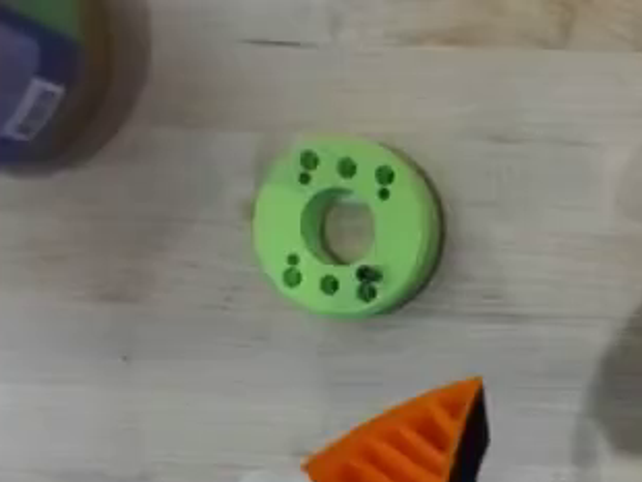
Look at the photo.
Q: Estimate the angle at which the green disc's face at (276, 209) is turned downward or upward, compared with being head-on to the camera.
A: 6 deg up.
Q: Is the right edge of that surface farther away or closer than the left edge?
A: Closer.
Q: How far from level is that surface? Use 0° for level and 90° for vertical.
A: 0 deg.
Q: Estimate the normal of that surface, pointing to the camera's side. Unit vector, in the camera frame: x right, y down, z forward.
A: x=-0.47, y=-0.06, z=-0.88
